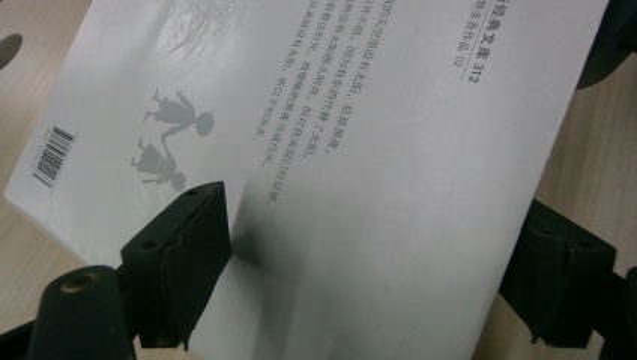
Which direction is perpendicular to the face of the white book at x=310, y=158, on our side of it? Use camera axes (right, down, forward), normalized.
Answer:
(-0.39, -0.16, -0.91)
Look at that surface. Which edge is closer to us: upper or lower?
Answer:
lower
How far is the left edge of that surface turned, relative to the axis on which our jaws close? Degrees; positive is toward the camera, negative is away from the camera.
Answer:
-23
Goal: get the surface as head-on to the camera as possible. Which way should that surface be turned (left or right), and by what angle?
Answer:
turn it 25 degrees right
